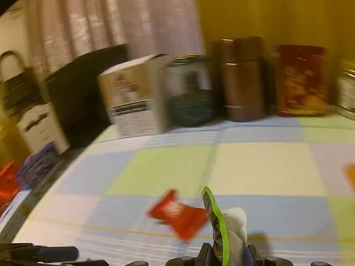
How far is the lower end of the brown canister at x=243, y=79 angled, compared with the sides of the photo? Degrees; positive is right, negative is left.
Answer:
6
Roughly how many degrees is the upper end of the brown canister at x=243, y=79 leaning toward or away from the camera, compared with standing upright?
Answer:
5° away
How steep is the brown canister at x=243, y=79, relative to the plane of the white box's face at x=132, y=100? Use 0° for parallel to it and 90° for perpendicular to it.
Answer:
4°
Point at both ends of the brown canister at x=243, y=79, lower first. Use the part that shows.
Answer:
x=247, y=121 and x=238, y=37
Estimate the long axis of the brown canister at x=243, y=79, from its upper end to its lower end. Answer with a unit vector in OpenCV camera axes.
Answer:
x=0.23, y=0.93, z=0.30
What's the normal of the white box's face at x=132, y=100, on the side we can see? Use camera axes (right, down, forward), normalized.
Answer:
x=-0.33, y=0.43, z=-0.84
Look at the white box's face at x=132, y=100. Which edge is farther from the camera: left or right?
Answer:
left
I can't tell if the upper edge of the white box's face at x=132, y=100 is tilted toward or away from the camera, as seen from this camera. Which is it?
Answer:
toward
